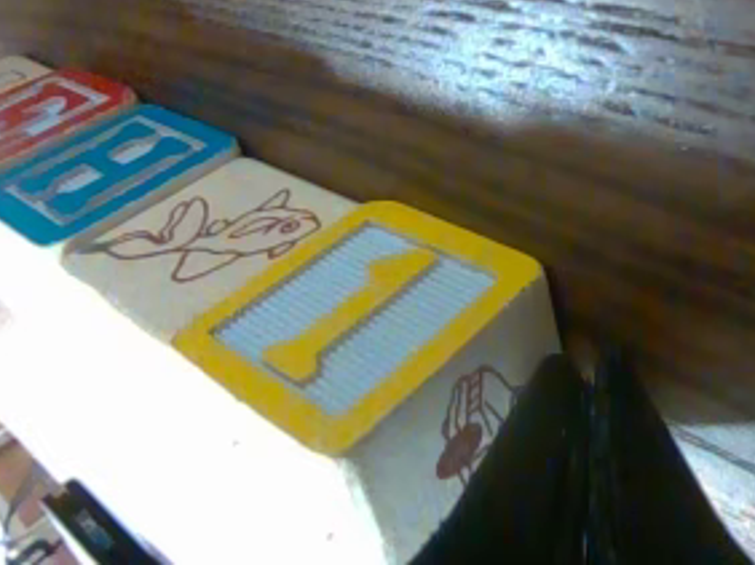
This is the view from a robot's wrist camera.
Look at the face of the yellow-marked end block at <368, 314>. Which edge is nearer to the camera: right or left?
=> the right edge
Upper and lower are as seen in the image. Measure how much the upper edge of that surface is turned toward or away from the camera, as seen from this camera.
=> 49° away from the camera
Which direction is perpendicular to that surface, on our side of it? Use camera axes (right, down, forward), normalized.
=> (-0.25, -0.75, -0.61)
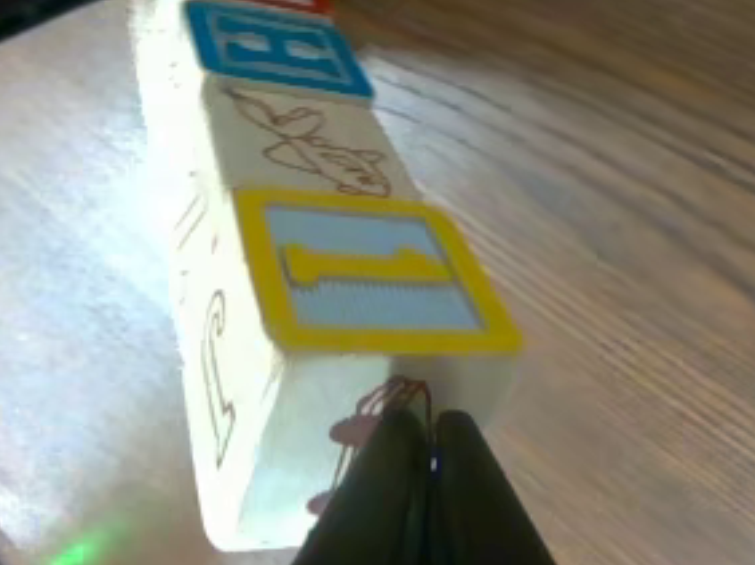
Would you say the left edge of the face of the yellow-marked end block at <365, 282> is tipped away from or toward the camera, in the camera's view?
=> toward the camera
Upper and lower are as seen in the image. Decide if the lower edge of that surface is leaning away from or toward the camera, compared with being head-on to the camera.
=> toward the camera
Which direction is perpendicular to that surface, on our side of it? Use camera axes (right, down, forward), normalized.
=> (0.20, -0.76, -0.61)
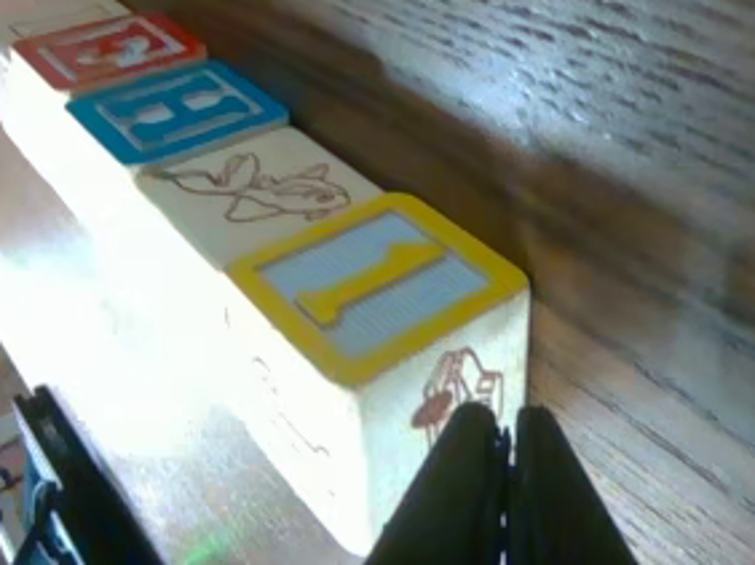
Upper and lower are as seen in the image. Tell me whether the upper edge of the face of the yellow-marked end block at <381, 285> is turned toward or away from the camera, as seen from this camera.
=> away from the camera
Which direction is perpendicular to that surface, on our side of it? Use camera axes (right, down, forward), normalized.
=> (-0.07, -0.77, -0.64)
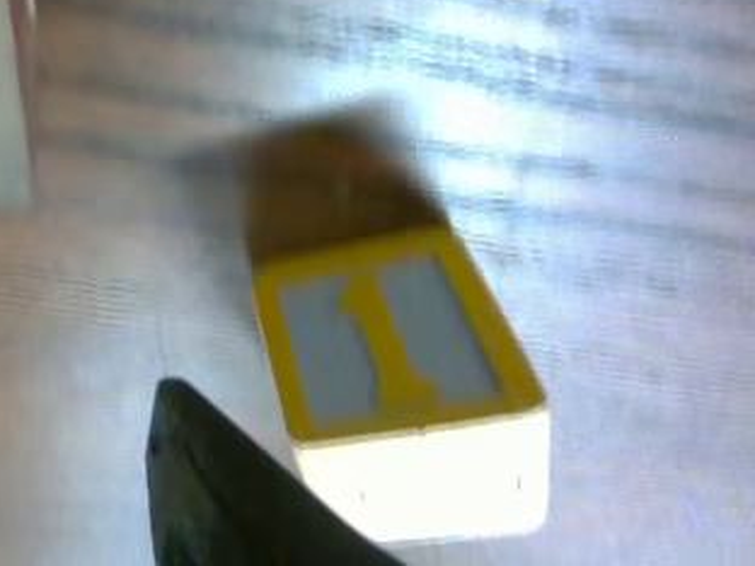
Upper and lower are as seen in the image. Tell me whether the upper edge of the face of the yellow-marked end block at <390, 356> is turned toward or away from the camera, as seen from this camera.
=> away from the camera
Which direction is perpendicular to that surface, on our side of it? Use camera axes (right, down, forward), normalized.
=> (-0.04, -0.57, -0.82)
